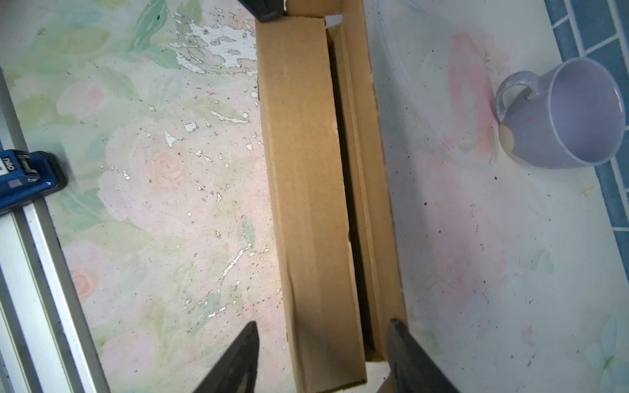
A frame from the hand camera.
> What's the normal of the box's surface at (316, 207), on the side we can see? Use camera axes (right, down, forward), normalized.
(0.10, -0.07, -0.99)
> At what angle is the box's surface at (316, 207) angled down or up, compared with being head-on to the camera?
2 degrees up
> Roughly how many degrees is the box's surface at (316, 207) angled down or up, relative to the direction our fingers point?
29 degrees up
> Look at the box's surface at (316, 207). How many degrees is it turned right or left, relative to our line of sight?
6 degrees right
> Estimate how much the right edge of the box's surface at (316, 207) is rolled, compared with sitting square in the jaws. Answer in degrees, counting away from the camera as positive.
7
